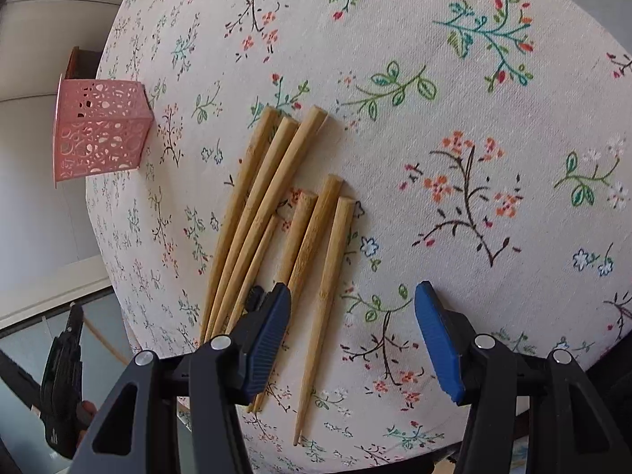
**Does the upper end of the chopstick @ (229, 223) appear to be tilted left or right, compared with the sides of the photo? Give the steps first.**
Ends: upper (273, 108); lower (201, 342)
Result: right

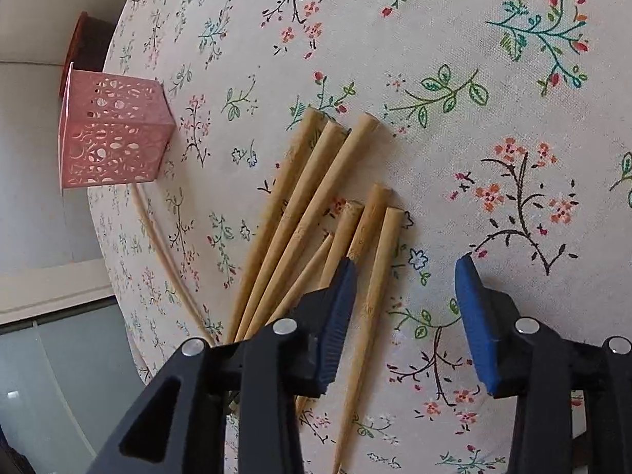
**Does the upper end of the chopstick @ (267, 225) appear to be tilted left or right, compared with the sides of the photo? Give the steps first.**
Ends: upper (318, 110); lower (229, 343)
Result: right

